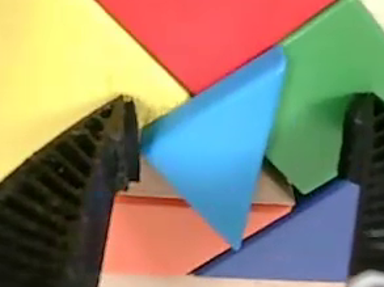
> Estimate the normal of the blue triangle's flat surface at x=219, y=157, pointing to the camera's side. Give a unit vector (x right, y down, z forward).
(0.03, 0.63, -0.77)
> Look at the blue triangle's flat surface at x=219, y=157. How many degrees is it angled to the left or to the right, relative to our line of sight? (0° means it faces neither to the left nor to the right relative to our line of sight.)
5° to the right
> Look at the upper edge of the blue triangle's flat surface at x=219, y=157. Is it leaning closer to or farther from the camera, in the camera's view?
closer to the camera
